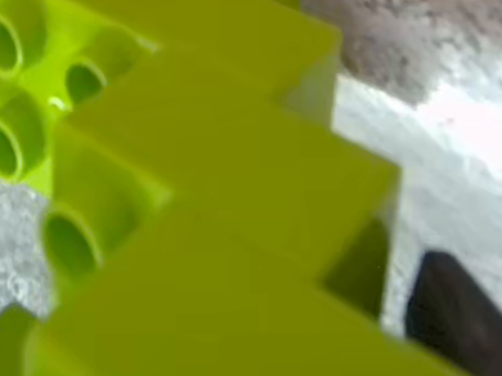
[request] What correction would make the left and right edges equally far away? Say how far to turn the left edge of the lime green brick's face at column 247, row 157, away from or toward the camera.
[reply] turn it 5 degrees away from the camera
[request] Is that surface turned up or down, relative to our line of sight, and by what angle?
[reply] 44 degrees up
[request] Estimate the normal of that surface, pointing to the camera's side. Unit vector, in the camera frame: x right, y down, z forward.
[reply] (0.06, -0.68, -0.73)
